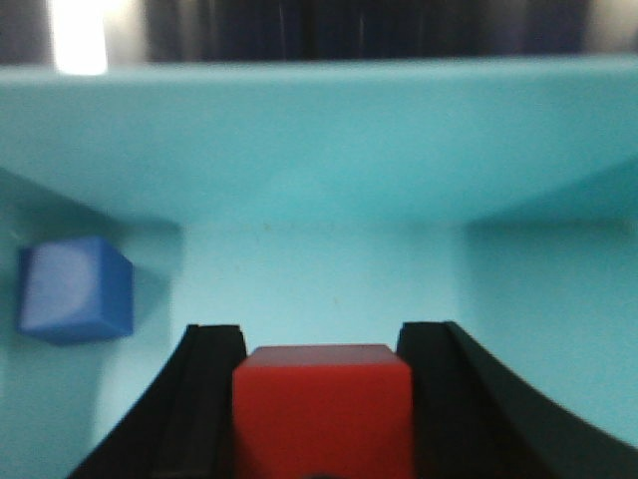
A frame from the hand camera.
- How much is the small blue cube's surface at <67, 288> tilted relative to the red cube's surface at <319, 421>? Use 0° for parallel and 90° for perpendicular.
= 20 degrees
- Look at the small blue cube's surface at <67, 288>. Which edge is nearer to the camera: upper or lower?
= lower
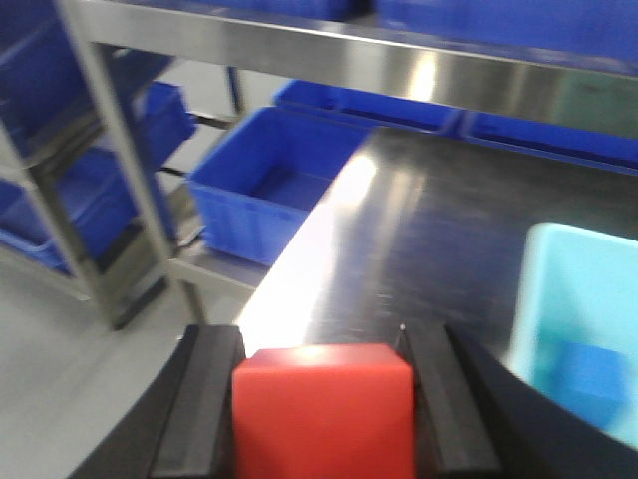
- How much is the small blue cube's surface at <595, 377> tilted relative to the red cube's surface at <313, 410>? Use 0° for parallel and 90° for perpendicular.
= 53 degrees
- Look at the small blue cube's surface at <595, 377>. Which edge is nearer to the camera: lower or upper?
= lower
